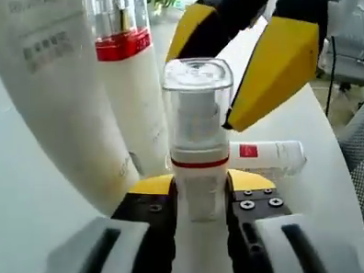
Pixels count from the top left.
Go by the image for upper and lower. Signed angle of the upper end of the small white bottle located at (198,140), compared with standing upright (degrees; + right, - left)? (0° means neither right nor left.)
0
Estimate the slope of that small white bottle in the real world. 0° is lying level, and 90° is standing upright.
82 deg.
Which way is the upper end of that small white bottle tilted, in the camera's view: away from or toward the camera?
Toward the camera.
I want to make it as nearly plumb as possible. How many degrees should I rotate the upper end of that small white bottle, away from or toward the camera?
Turn it toward the camera by 8 deg.
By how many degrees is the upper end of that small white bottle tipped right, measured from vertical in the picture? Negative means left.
-3
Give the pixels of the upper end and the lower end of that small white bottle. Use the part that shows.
(194,59) and (203,220)
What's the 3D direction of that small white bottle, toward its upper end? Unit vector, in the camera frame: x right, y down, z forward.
x=-0.08, y=-0.80, z=-0.59
